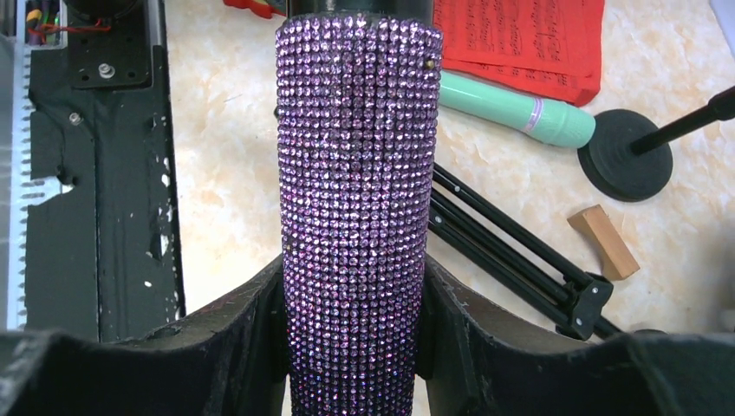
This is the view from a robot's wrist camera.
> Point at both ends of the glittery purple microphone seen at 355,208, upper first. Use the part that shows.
355,0 and 357,415
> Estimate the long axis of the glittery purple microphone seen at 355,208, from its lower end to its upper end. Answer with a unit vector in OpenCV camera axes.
(0.00, -0.97, -0.23)
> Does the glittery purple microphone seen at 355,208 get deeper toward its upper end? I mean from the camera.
nope
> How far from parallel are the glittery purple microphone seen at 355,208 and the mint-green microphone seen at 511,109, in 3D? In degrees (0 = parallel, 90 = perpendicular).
72°
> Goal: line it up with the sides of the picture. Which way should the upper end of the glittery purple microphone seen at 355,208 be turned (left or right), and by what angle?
0°
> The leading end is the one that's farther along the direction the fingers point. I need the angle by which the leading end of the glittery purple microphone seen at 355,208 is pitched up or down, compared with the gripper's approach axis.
54° up
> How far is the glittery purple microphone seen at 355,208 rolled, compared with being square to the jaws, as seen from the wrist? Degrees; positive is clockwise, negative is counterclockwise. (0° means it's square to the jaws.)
0
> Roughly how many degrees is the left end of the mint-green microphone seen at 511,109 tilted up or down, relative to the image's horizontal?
19° up
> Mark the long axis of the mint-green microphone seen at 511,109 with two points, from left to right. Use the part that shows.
437,85 and 591,136
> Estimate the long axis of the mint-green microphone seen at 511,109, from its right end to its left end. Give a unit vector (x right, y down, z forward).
(-0.94, -0.33, 0.05)
